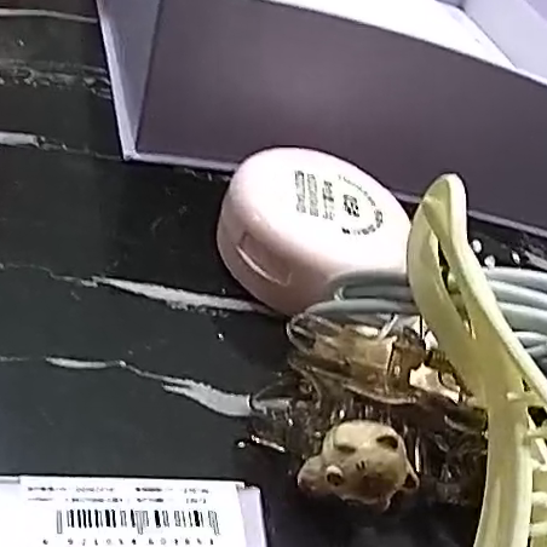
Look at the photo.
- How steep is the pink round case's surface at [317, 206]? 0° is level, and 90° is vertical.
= 1 degree
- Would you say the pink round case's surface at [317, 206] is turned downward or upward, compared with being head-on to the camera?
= Up
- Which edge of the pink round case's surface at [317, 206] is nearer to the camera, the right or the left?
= Left
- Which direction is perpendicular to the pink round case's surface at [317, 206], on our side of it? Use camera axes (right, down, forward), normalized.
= [0.30, -0.69, -0.65]
